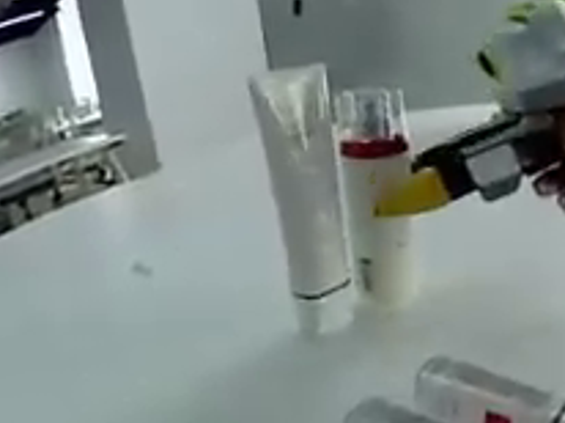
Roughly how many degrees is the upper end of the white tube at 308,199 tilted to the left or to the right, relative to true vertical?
0 deg
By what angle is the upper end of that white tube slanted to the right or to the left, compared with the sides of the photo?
9 deg left
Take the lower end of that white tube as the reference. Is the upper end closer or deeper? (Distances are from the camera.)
Closer
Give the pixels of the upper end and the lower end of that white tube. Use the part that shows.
287,69 and 327,332
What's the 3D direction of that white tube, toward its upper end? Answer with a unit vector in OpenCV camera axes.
[-0.16, -0.95, -0.26]
